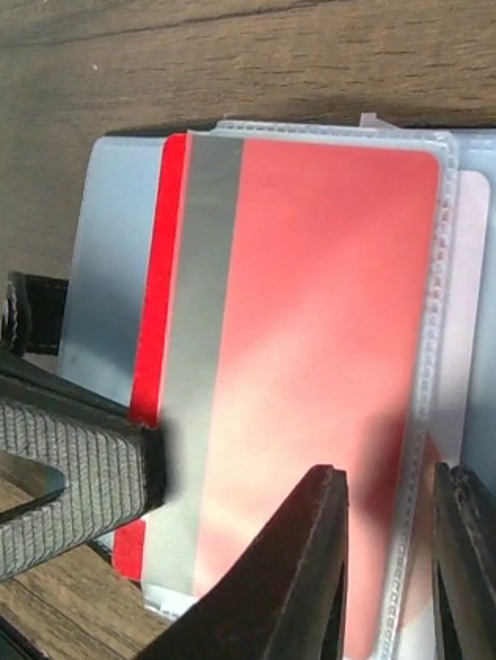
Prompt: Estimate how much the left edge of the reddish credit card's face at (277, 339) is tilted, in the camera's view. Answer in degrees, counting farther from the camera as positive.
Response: 34

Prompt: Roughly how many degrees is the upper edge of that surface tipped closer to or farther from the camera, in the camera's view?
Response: closer to the camera by 5°

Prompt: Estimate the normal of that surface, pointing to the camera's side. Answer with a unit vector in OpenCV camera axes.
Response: x=-0.59, y=0.06, z=-0.81

